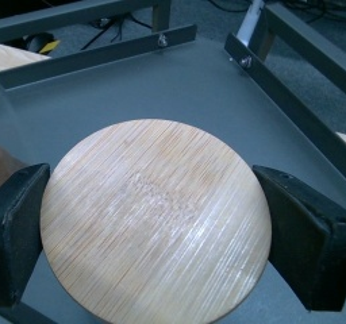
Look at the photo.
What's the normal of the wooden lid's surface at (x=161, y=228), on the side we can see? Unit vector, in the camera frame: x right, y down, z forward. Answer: [0.13, -0.46, -0.88]
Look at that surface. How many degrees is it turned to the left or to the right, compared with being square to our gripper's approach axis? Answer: 2° to the left
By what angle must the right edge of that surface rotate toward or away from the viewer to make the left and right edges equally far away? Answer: turn it 6° toward the viewer
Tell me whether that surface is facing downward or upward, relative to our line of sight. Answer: upward
